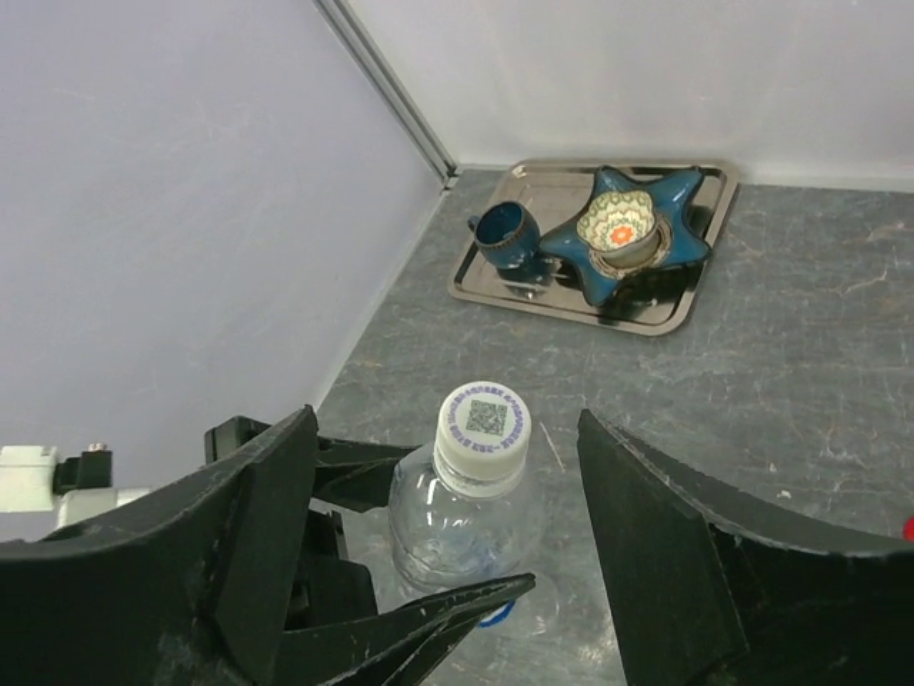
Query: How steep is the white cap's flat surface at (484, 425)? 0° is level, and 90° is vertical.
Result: 27°
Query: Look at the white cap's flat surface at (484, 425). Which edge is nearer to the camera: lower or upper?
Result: lower
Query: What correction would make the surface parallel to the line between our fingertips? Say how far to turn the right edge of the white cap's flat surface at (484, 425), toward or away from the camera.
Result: turn it 2° away from the camera
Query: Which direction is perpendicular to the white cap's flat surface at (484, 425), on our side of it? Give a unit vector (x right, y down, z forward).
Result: x=-0.03, y=-0.62, z=-0.78
